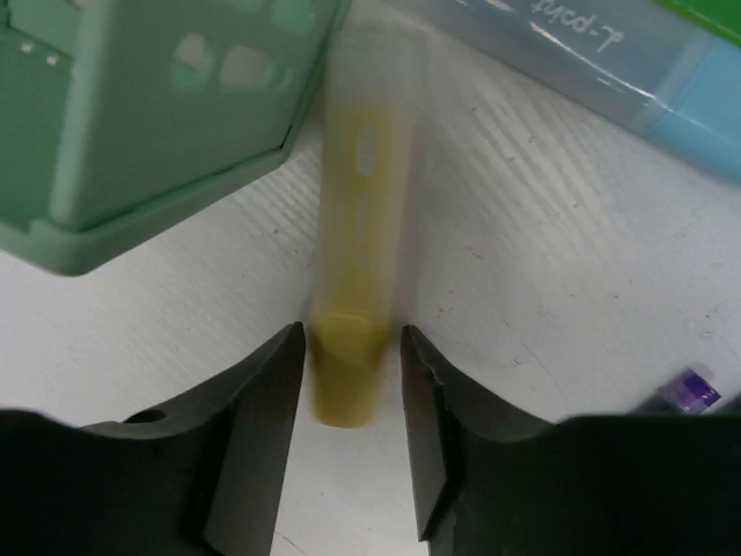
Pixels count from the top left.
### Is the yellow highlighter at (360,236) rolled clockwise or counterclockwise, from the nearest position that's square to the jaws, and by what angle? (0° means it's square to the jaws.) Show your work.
Ends: upper (383,29); lower (339,426)
Axis, lower to upper (right, down, forward): (0.11, -0.93, -0.36)
Fingers: (0.01, -0.77, 0.64)
Result: Clockwise by 7°.

